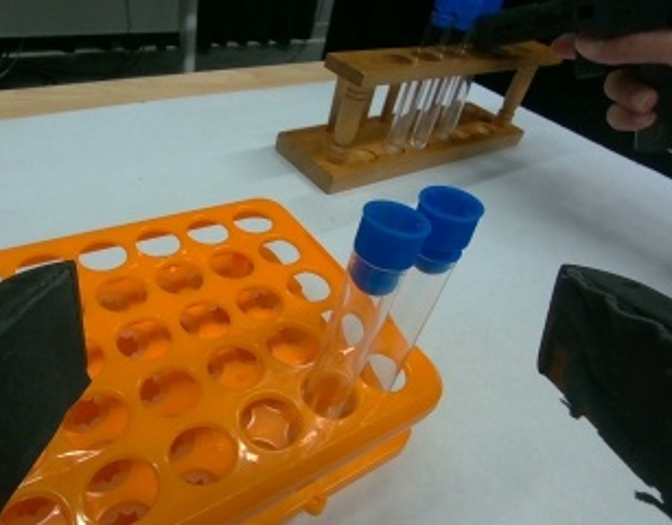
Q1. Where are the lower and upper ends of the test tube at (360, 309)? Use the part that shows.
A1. (319, 415) and (401, 203)

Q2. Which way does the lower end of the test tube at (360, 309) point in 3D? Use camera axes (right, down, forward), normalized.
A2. (-0.23, 0.76, 0.61)

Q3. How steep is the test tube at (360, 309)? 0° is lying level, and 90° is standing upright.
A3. 89 degrees

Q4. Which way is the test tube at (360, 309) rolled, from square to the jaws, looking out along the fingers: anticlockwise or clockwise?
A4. clockwise

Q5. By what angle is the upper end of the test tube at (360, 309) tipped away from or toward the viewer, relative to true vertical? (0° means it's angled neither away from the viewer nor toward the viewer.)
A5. away by 1 degree

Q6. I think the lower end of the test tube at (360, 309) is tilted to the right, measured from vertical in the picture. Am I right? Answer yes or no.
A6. no

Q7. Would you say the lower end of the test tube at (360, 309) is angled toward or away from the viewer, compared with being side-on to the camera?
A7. away

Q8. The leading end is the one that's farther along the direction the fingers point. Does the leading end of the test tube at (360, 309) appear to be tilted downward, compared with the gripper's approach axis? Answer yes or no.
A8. yes

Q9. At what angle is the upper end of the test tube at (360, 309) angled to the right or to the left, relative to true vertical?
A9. left by 1 degree

